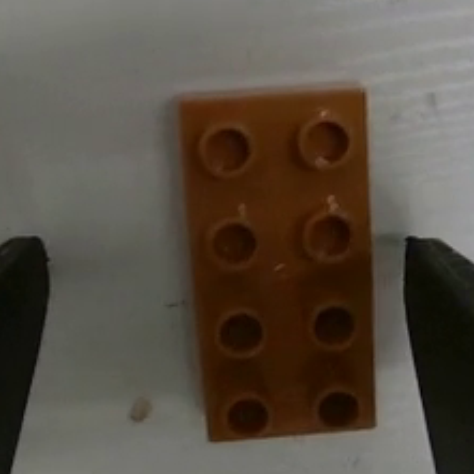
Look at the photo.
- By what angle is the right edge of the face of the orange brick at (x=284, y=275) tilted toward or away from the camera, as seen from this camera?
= away from the camera by 3°
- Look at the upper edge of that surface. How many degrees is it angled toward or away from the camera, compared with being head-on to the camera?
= toward the camera by 21°
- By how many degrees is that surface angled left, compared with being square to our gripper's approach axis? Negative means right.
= -1
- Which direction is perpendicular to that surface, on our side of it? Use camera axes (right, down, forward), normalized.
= x=0.00, y=0.31, z=-0.95
